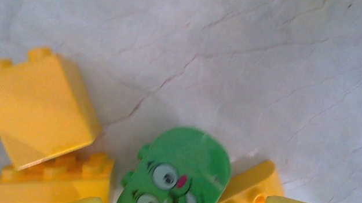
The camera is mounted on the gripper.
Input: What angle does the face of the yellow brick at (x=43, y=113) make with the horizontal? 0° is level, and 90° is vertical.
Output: 1°
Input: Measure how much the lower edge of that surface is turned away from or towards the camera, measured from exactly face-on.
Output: away by 5°
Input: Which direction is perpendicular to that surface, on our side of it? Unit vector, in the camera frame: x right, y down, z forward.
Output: (0.19, 0.03, -0.98)
